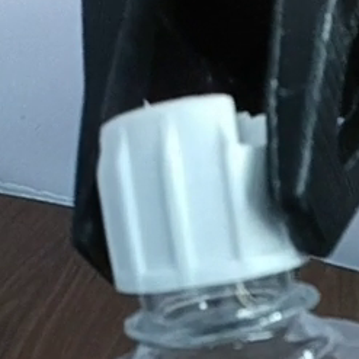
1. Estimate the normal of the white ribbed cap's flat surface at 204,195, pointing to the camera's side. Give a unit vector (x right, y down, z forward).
x=-0.09, y=-0.14, z=-0.99
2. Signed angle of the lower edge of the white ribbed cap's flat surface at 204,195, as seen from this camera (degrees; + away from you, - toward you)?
-6
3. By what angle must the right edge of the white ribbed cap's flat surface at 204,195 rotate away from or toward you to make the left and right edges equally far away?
Turn it away from me by 2 degrees.
